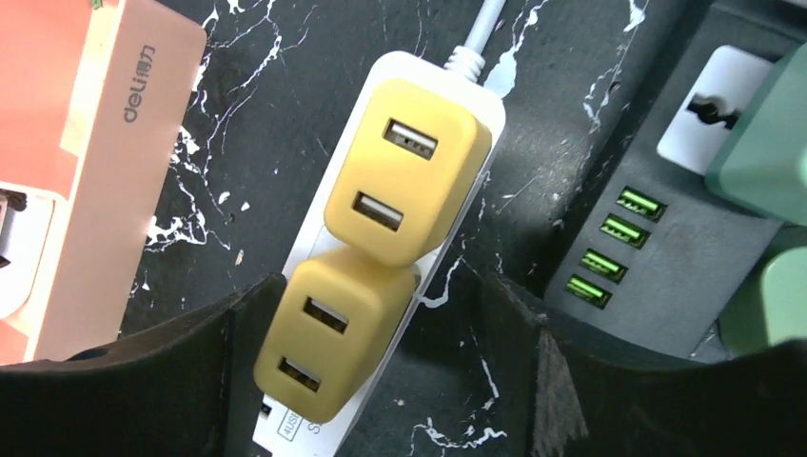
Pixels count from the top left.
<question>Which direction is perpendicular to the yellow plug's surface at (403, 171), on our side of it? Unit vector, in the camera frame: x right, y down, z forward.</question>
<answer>x=-0.26, y=0.12, z=-0.96</answer>
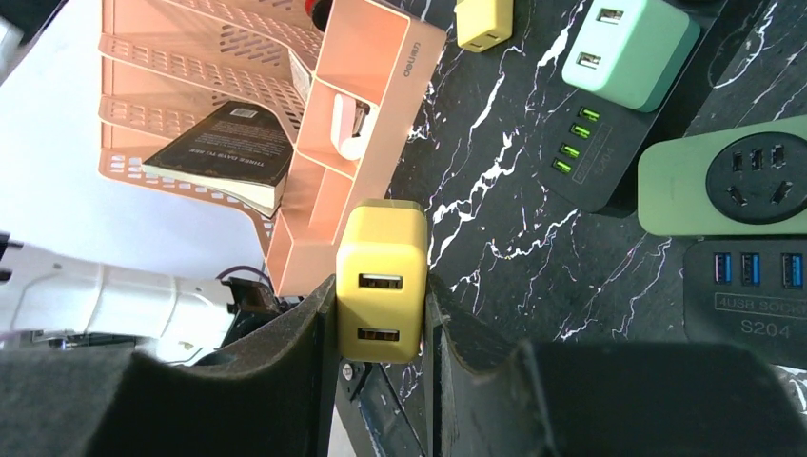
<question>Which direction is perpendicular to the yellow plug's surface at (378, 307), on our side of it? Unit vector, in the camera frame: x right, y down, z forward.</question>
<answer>x=-0.04, y=0.33, z=-0.94</answer>
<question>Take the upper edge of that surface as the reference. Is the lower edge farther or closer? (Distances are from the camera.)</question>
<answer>Farther.</answer>
